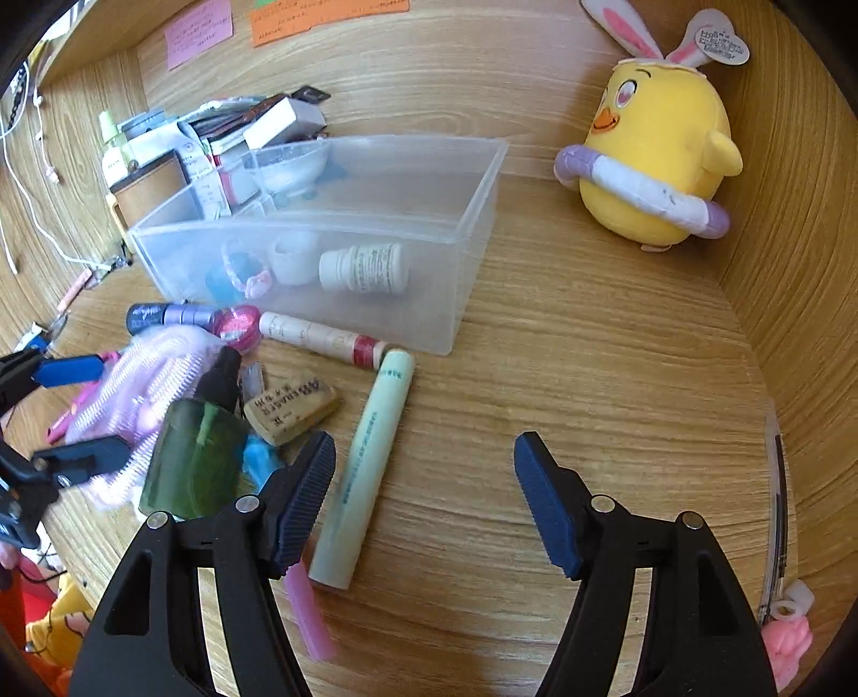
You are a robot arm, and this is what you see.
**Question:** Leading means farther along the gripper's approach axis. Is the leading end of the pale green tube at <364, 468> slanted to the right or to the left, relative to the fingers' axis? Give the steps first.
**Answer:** Ends: upper <405, 351>; lower <325, 584>
Axis, lower to upper (right, down, forward): (0.23, -0.76, 0.61)
Fingers: (-0.02, -0.24, 0.97)
Result: To the right

